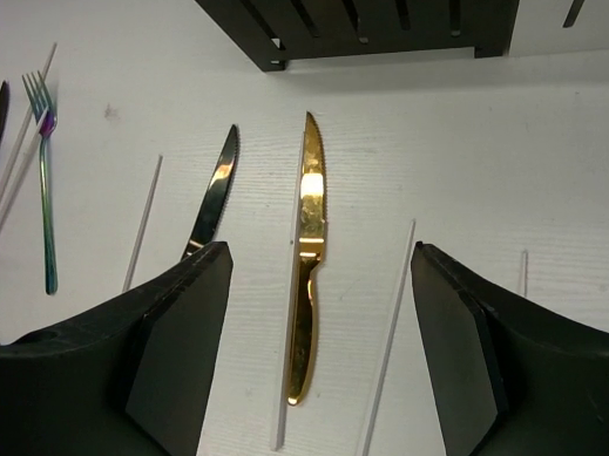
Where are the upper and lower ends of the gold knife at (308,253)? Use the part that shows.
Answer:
(316,113) and (300,405)
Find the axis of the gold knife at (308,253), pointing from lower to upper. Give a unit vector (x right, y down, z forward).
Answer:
[0.06, -0.99, 0.09]
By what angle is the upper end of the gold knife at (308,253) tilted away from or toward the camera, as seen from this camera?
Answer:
2 deg away from the camera
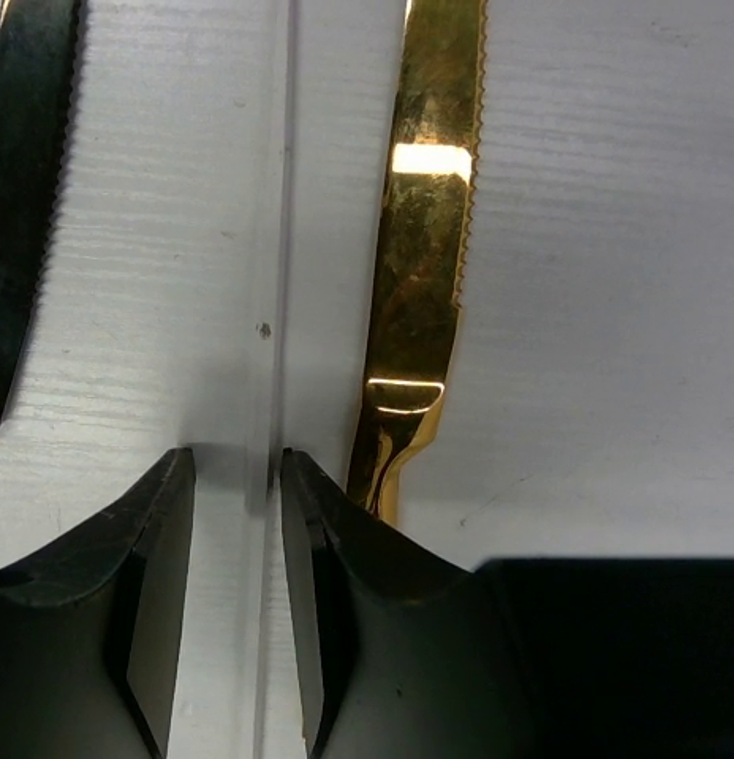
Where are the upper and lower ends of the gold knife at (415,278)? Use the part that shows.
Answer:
(454,0) and (380,521)
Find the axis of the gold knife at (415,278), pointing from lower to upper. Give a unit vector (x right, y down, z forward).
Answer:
[0.11, -0.93, -0.34]
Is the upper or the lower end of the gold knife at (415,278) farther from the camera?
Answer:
the lower end
